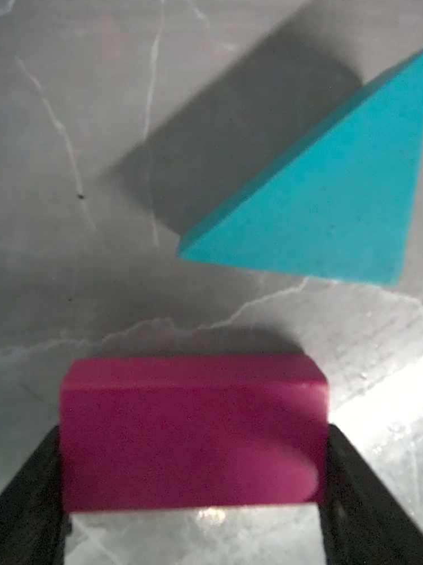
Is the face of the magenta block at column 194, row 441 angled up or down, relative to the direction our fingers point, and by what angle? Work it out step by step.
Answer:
Normal (right, down, forward): (0.03, 0.16, -0.99)
Fingers: (-0.01, -0.57, 0.82)
Result: Up by 25 degrees.
